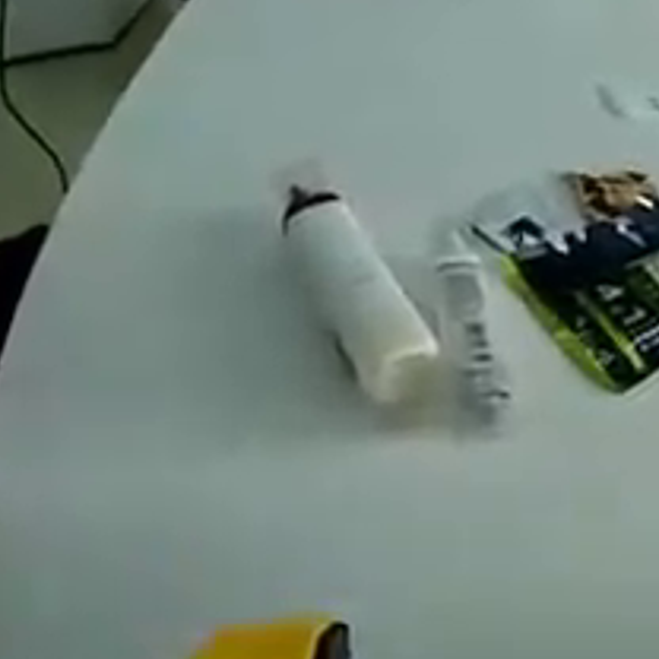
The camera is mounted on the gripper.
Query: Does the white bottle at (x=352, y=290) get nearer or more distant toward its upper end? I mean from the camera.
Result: More distant.
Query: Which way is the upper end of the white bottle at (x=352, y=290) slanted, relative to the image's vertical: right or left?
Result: Left.
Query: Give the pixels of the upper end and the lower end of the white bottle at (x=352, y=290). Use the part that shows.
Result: (x=292, y=182) and (x=419, y=395)
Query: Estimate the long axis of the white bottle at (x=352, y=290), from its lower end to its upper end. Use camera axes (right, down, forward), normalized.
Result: x=-0.40, y=-0.66, z=0.64
